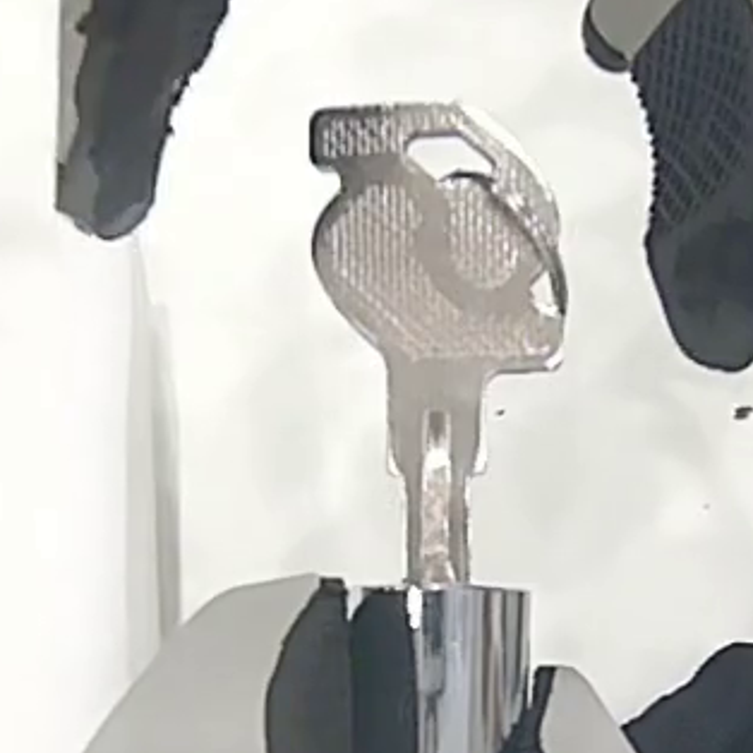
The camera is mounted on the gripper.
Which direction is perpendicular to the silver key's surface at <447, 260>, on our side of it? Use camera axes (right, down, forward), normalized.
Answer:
(-0.04, -0.06, -1.00)
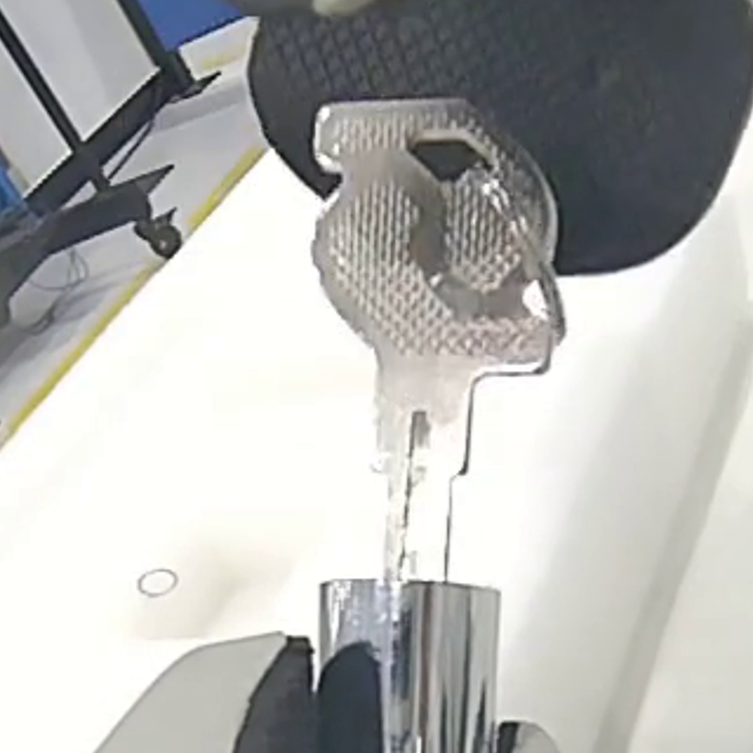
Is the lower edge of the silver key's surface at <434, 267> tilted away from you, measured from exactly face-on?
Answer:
no
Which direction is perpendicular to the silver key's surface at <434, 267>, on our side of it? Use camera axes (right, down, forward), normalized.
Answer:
(-0.08, -0.28, -0.96)
